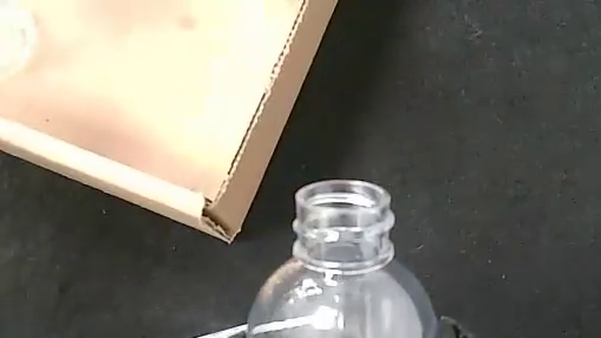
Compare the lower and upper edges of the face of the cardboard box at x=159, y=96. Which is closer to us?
The lower edge
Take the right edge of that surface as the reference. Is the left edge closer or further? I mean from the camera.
Further
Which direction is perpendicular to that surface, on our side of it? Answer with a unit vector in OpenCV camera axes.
(-0.07, -0.33, -0.94)
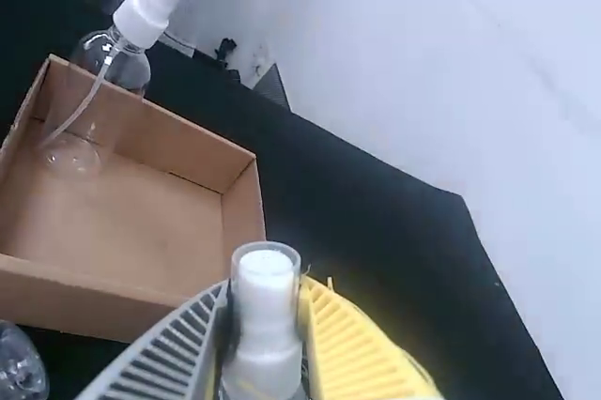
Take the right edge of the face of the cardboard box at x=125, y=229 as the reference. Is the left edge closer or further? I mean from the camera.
Closer
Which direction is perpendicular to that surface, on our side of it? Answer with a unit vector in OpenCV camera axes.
(0.60, -0.61, -0.52)
